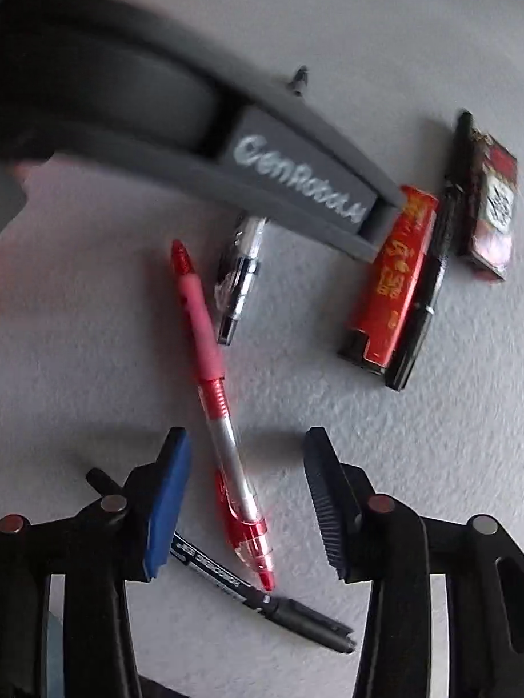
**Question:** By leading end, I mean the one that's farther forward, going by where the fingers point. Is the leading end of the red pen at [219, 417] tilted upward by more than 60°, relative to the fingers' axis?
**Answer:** Yes.

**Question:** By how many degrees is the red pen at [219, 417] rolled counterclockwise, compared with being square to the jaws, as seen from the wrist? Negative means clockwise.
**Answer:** 13

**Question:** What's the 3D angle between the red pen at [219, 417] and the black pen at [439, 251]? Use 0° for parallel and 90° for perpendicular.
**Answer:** 37°.

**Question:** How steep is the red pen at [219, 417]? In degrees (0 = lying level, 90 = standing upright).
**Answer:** 2°.

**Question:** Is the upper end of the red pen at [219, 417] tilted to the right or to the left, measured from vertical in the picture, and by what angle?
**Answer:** 13° left.

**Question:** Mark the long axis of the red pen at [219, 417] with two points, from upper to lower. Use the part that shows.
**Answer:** [182, 238] and [262, 592]

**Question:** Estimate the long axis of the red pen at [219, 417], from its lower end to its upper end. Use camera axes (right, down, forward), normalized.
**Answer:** (-0.22, -0.98, 0.05)

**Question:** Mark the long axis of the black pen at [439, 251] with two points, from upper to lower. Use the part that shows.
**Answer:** [467, 110] and [392, 388]

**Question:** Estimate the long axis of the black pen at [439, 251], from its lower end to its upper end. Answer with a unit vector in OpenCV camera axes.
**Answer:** (0.41, -0.91, 0.06)

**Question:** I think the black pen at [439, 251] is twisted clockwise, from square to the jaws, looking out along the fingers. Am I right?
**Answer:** Yes.

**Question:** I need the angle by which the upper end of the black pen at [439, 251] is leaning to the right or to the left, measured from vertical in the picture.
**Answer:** 15° right.

